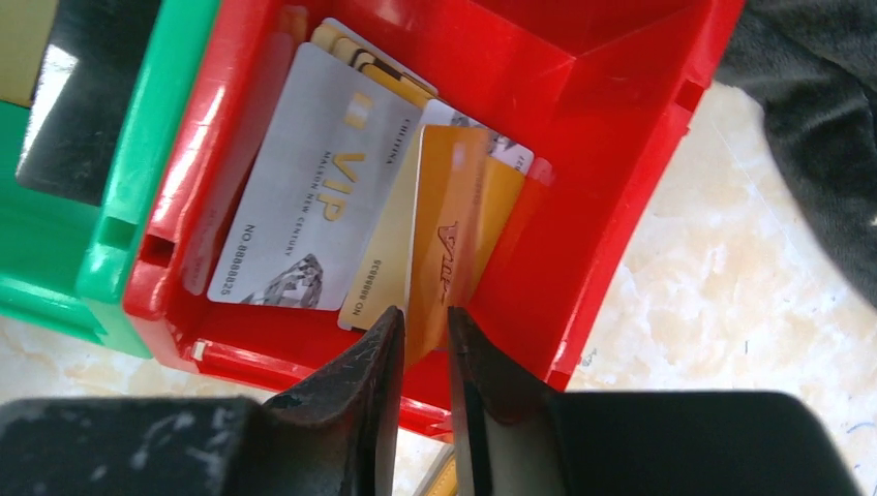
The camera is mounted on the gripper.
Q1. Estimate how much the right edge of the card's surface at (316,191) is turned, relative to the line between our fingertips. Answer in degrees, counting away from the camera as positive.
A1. 42

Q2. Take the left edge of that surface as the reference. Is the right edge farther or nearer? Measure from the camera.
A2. Farther

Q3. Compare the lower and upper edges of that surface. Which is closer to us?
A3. Upper

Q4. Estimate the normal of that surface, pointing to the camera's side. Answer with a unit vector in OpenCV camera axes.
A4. (0.67, 0.39, -0.63)

